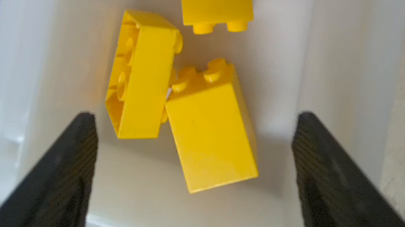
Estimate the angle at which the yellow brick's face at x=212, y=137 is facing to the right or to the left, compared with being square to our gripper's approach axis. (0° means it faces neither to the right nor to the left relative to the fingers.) Left by 9°
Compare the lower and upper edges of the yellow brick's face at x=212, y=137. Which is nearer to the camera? Upper
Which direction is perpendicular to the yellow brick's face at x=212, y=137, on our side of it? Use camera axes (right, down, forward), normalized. x=-0.11, y=0.36, z=-0.92
